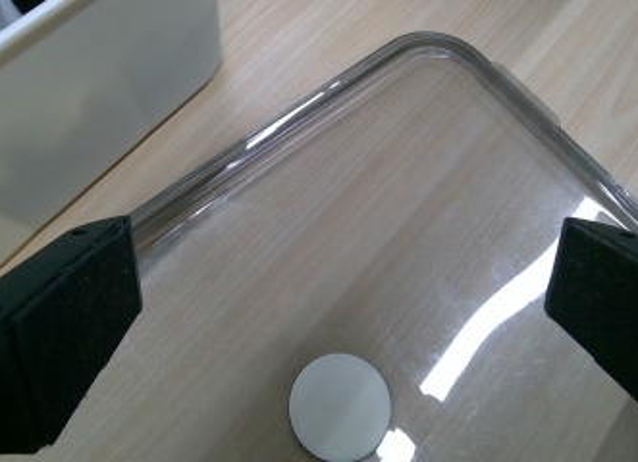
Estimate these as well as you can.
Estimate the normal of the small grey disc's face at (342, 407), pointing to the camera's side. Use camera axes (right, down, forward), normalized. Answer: (0.08, -0.29, -0.95)
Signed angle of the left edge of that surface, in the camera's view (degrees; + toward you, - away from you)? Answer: 8
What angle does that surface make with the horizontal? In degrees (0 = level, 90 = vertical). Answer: 2 deg
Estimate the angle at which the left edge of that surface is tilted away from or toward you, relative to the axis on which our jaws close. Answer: toward me by 4 deg
